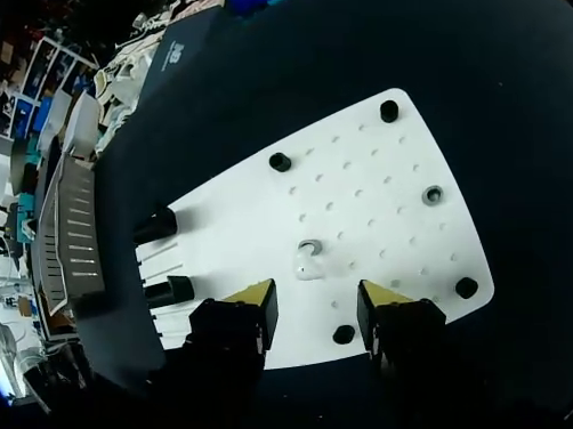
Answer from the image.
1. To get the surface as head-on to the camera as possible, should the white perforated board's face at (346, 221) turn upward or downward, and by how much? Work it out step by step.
Normal (right, down, forward): [-0.40, -0.08, -0.91]
Result: turn it 2 degrees downward
